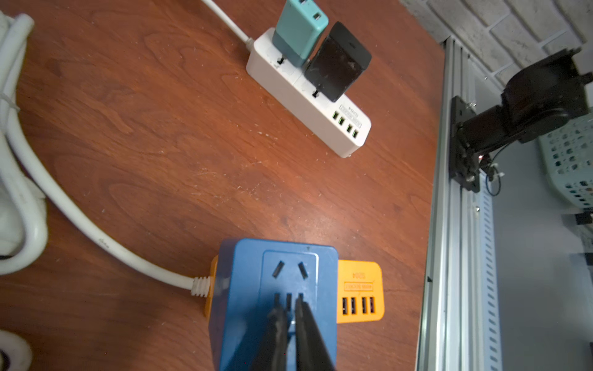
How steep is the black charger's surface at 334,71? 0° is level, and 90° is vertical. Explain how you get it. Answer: Normal (right, down, forward): [-0.36, 0.73, -0.58]
Up: [0.44, -0.27, -0.86]
Result: 82°
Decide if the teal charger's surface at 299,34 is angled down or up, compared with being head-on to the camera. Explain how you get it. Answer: Normal (right, down, forward): [-0.40, 0.69, -0.60]
Result: Down
